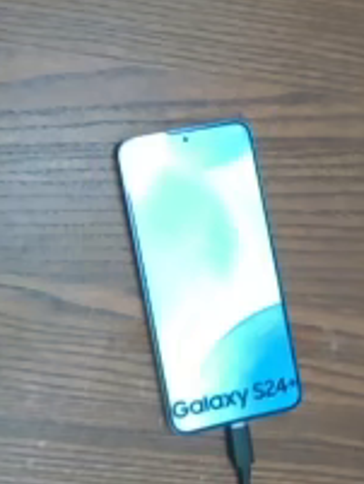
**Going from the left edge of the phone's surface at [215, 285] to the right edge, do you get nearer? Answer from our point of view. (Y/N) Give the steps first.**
Normal (right, down, forward): (0.33, 0.02, -0.94)
Result: N

